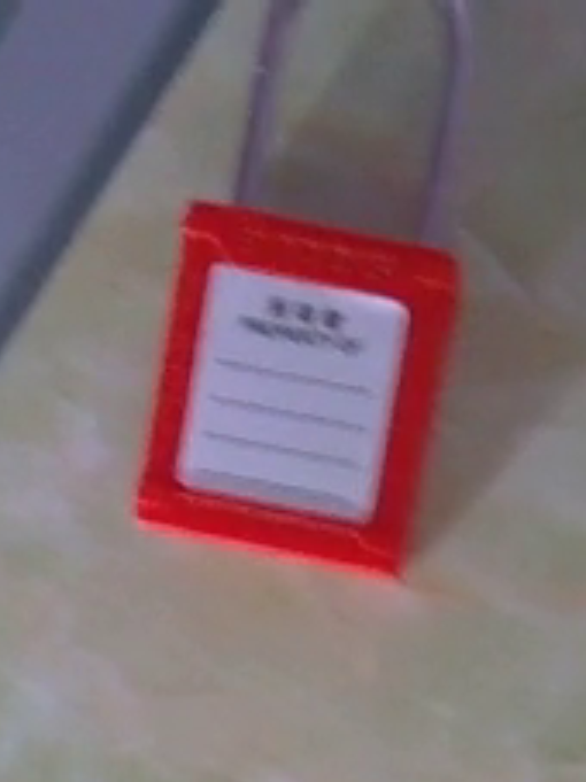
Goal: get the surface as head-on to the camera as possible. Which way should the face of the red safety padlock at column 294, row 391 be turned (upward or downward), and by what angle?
Turn it 9 deg down
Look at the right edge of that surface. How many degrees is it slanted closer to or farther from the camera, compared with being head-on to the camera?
7 deg closer
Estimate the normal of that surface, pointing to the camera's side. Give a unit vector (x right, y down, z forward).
[-0.12, -0.16, -0.98]
